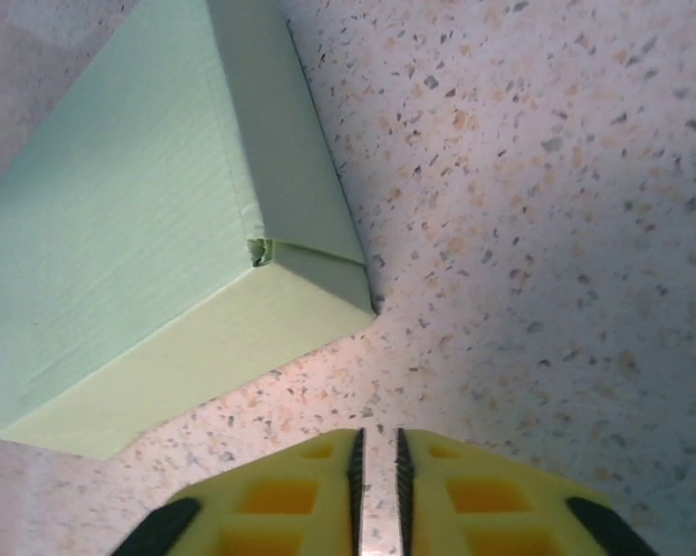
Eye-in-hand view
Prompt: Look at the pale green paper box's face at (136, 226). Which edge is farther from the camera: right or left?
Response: Left

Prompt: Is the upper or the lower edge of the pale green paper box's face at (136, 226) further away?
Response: Upper

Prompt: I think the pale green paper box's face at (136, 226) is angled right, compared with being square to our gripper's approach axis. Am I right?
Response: No

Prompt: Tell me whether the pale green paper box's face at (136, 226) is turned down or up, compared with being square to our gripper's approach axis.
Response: Up

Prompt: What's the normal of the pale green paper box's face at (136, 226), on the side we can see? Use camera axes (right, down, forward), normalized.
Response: [-0.57, -0.10, -0.81]

